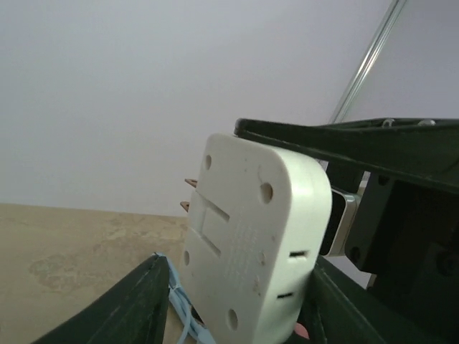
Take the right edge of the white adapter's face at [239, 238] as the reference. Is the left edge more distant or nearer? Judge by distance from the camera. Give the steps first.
Normal (right, down, forward): (-0.79, -0.08, -0.60)
Result: more distant
